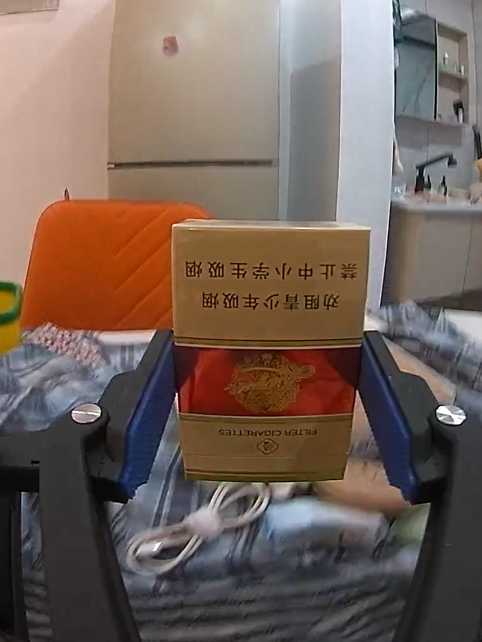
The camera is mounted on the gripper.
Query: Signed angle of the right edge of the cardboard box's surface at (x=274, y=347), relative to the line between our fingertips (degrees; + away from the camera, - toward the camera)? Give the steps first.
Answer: Normal (right, down, forward): [-0.06, 0.28, -0.96]
Line between the fingertips: [1.00, 0.01, -0.04]
Result: -1
